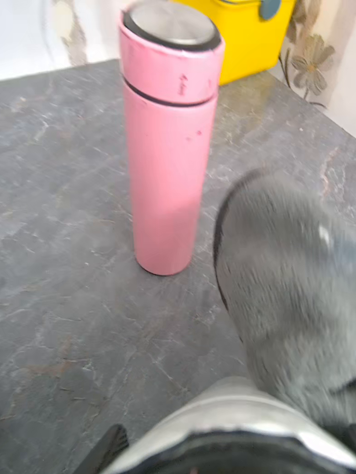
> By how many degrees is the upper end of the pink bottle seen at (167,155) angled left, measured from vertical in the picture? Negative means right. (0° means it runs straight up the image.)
-2
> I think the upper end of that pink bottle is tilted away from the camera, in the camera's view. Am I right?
No.
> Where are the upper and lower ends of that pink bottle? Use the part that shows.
(173,2) and (162,275)
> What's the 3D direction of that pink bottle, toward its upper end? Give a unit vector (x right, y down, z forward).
[0.07, -0.64, -0.77]
